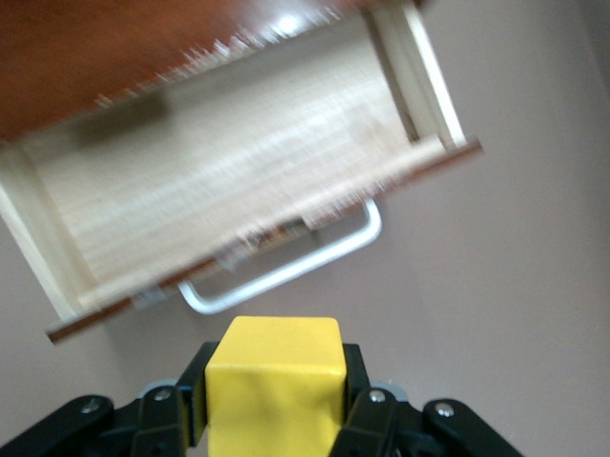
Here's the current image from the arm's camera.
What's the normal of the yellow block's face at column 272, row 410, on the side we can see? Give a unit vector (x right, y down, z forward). x=-0.02, y=0.09, z=-1.00
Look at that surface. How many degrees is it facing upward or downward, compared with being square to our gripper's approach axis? 1° up
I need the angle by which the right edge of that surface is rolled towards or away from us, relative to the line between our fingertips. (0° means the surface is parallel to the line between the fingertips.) 1° towards
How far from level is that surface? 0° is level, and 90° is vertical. 9°
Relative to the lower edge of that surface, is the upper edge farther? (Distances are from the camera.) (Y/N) N
